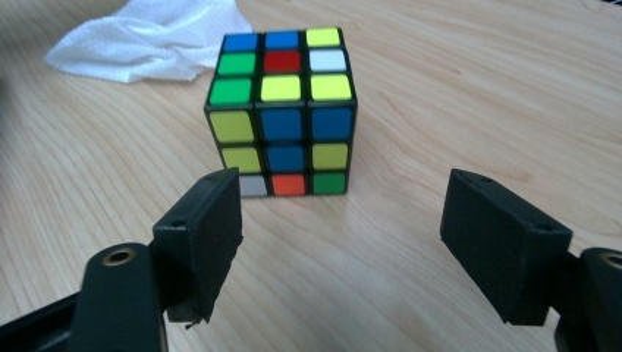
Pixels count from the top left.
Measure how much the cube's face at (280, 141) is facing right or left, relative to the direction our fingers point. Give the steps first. Normal (right, down, forward): x=0.01, y=0.76, z=-0.65
Fingers: x=-0.01, y=-0.31, z=0.95
Result: 1 degree right
